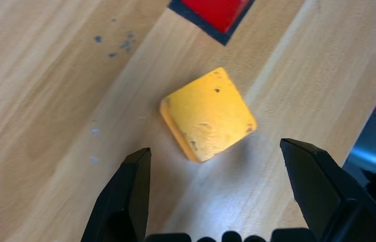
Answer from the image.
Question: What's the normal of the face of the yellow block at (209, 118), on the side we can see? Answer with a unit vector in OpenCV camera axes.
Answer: (0.13, -0.13, -0.98)

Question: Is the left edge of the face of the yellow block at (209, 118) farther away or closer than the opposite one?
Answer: closer

